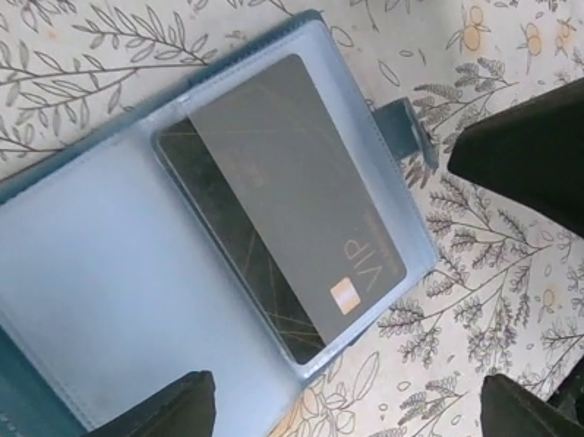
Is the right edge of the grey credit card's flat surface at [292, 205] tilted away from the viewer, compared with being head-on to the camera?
yep
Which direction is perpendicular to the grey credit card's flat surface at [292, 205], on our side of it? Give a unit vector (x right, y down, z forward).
(0.45, 0.02, -0.89)
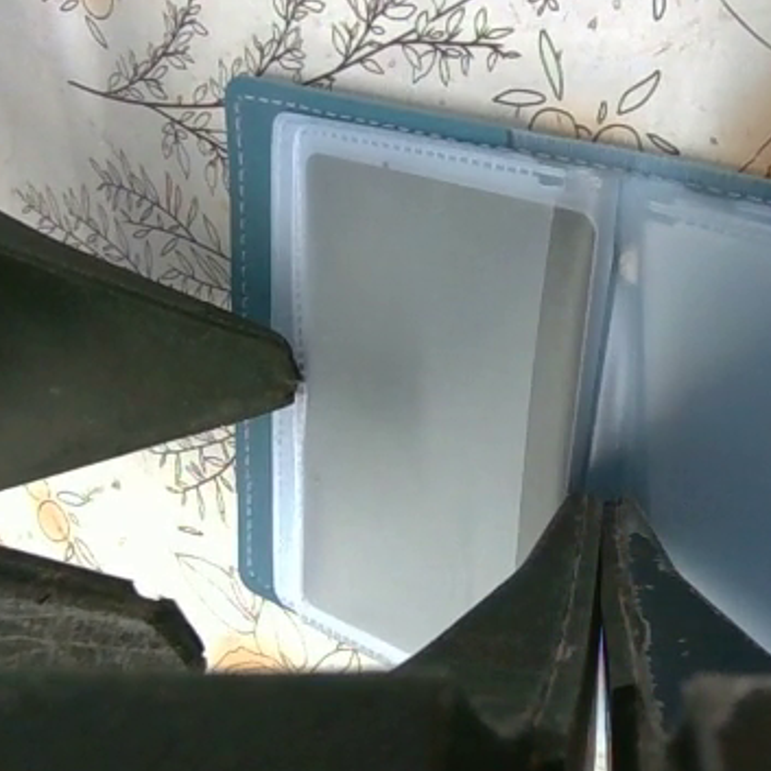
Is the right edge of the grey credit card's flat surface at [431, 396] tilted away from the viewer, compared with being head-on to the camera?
nope
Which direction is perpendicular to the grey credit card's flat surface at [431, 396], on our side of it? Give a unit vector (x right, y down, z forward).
(-0.64, 0.27, -0.72)
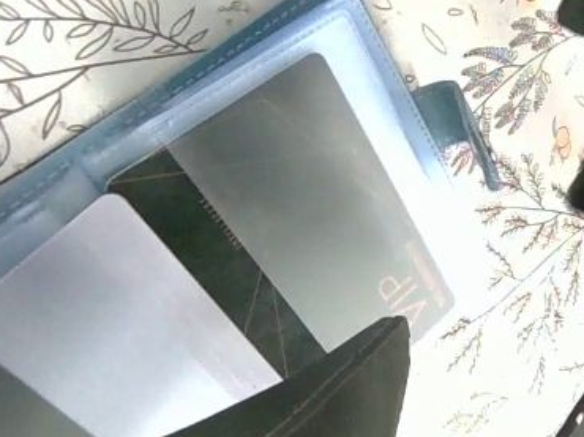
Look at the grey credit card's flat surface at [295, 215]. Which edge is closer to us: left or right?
left
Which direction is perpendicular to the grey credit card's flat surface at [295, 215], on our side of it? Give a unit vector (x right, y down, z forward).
(0.48, 0.20, -0.86)
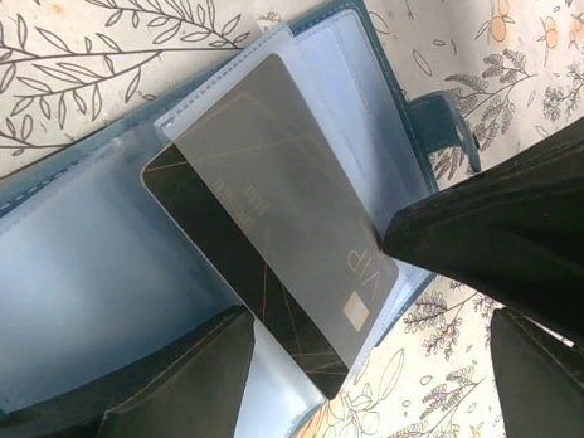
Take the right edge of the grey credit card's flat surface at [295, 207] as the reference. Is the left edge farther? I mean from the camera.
nope
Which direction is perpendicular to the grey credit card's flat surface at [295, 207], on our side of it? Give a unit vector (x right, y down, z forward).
(0.65, 0.01, -0.76)
